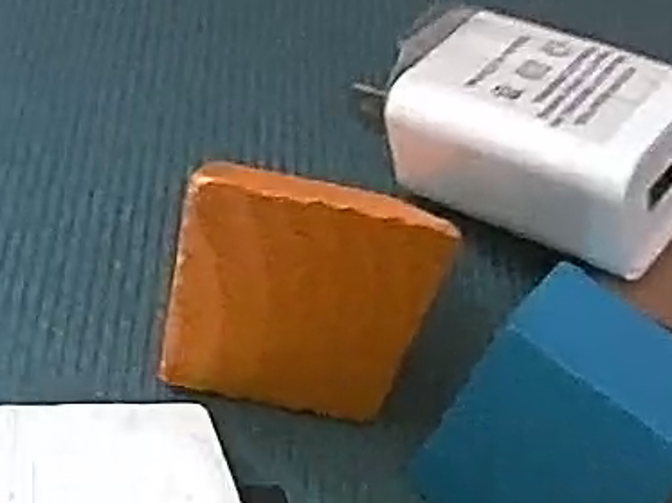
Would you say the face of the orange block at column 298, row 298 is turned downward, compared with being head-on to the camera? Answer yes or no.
Yes.

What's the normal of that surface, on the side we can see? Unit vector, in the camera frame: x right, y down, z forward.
(-0.03, 0.71, -0.70)

